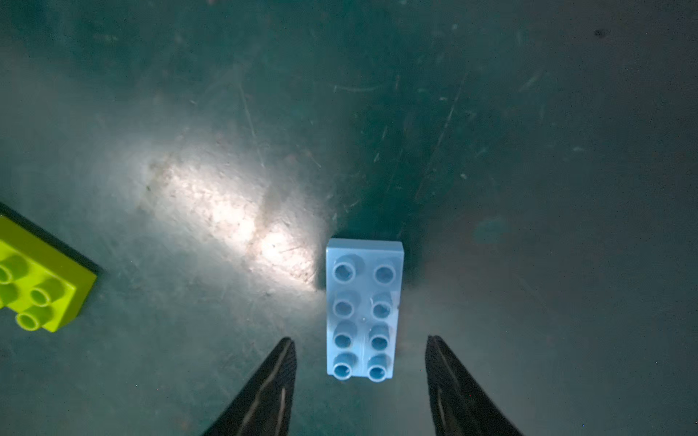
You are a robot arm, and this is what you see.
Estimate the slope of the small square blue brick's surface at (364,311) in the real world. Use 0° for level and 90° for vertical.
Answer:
3°
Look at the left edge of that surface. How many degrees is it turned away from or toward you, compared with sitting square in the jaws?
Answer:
2° toward
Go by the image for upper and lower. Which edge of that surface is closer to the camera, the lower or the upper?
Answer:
upper
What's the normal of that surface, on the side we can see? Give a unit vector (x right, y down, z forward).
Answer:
x=0.02, y=0.29, z=-0.96
